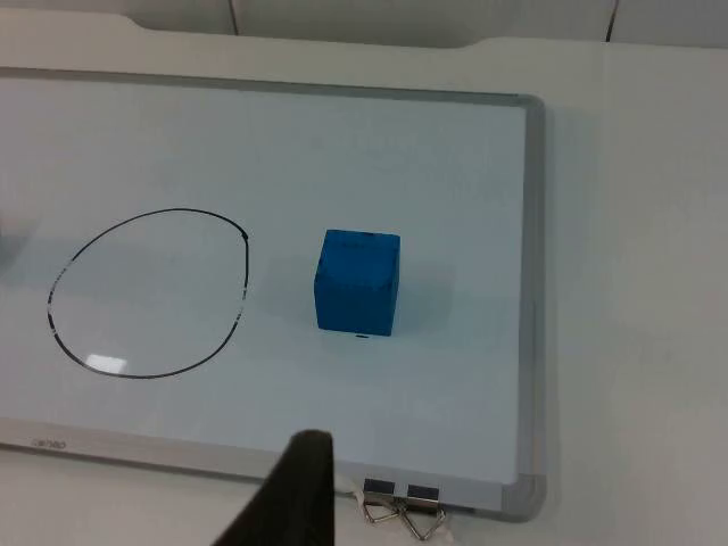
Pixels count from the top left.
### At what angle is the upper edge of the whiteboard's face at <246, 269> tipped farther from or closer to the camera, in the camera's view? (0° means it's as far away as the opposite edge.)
42 degrees farther

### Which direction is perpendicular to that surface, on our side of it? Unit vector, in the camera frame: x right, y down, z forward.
(-0.05, -0.66, -0.75)

